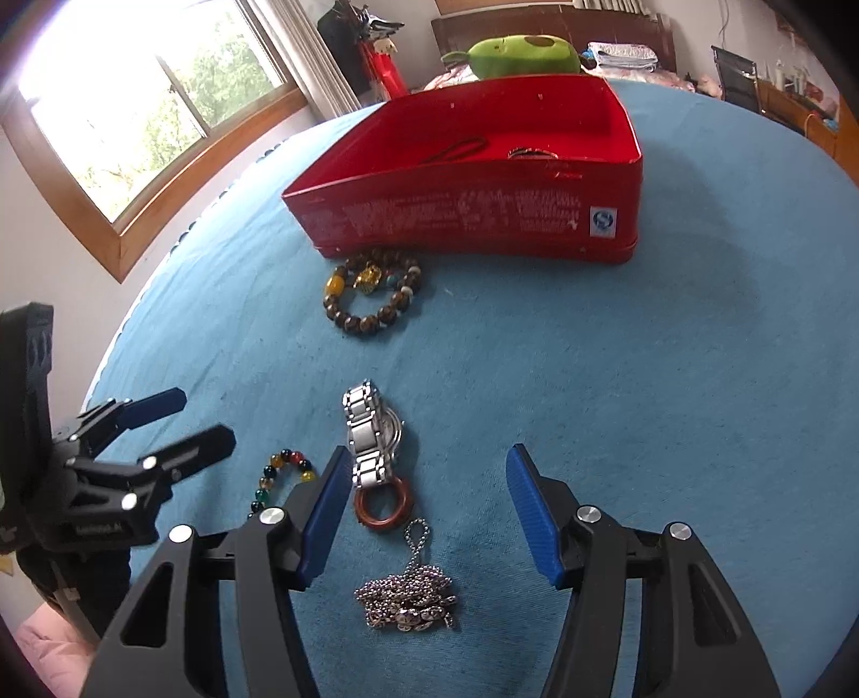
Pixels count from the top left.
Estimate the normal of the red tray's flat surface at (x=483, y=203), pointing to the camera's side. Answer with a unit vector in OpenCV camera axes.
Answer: [-0.33, 0.82, -0.46]
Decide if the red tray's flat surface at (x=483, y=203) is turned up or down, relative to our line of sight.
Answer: Down
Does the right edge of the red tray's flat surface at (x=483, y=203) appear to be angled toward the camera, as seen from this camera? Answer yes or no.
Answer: Yes
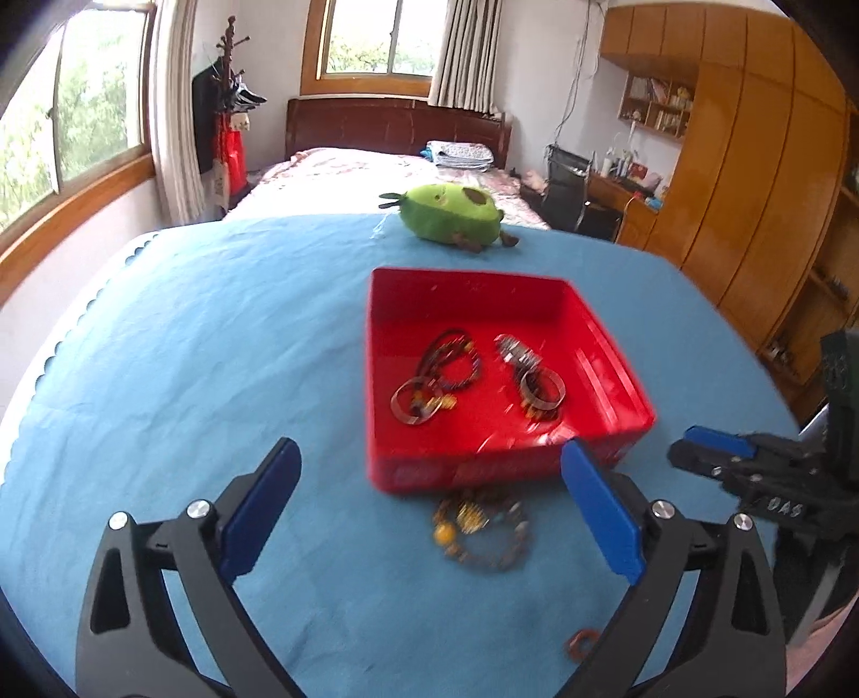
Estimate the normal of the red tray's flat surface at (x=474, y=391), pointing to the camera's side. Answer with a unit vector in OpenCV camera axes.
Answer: [0.13, -0.72, -0.68]
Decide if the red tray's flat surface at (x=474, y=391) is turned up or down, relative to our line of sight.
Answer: Up
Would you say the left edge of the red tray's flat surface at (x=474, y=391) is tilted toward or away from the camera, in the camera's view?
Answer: Toward the camera
